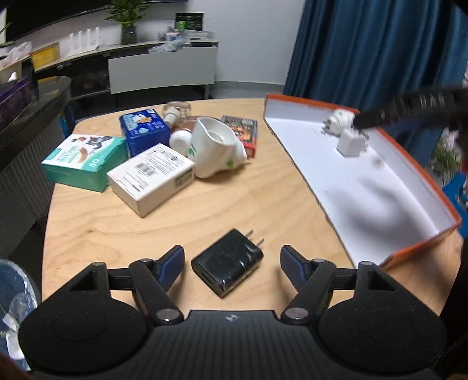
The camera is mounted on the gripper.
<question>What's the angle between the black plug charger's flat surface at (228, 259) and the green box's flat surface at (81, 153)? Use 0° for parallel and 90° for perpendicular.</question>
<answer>6°</answer>
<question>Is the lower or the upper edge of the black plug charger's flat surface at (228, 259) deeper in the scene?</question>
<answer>Upper</answer>
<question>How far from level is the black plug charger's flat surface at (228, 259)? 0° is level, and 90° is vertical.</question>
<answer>7°</answer>
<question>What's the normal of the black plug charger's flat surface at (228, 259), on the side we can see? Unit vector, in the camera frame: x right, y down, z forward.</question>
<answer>[0.12, -0.64, -0.76]</answer>
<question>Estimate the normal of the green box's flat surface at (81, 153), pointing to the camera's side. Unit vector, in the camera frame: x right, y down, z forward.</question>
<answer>[0.14, -0.72, -0.68]</answer>
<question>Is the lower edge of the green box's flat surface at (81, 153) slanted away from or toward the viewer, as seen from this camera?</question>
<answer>Toward</answer>
